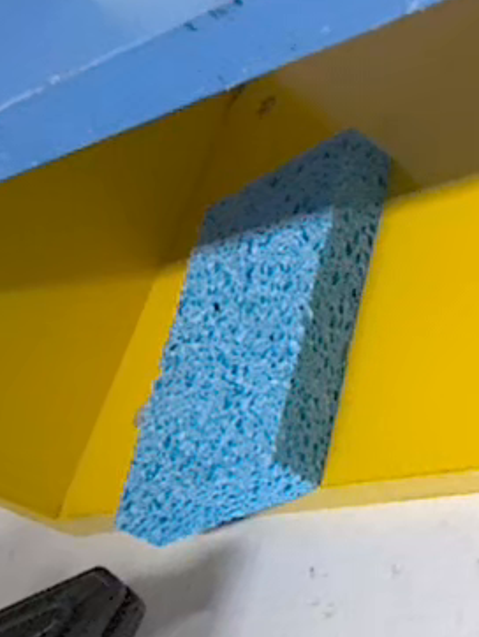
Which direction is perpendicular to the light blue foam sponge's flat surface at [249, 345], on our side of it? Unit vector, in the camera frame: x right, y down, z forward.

x=-0.78, y=-0.48, z=-0.40

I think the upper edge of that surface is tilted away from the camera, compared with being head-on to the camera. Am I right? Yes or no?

Yes

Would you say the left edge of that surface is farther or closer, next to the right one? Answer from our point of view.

Farther

